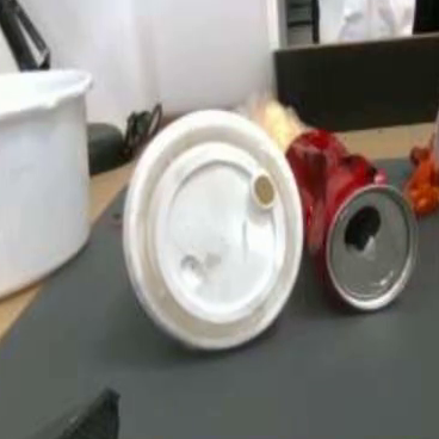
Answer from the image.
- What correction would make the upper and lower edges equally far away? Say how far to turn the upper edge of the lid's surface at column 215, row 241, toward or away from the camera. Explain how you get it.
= Normal (right, down, forward): [0.15, -0.03, -0.99]
Result: 0°
